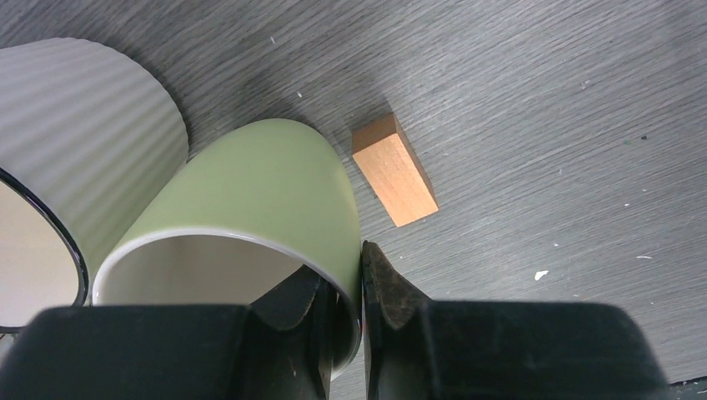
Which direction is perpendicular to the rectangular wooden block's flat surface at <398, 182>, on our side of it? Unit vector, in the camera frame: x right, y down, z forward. (-0.05, 0.56, -0.82)
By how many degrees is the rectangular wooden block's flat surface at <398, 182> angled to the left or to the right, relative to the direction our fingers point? 3° left
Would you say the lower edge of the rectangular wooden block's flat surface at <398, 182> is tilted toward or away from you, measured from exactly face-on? away
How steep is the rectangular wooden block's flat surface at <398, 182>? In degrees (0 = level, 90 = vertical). 2°
